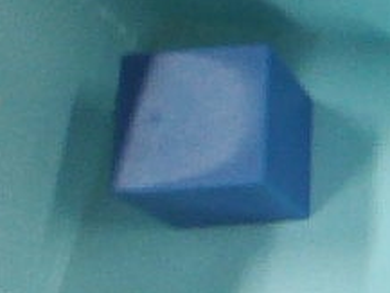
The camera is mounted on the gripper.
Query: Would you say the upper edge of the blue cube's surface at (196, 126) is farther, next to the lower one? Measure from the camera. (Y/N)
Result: Y
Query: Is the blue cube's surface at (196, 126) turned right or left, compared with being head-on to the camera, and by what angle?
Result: 23° left.
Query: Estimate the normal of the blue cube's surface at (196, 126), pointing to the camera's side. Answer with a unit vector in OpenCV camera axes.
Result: (-0.36, -0.36, -0.86)
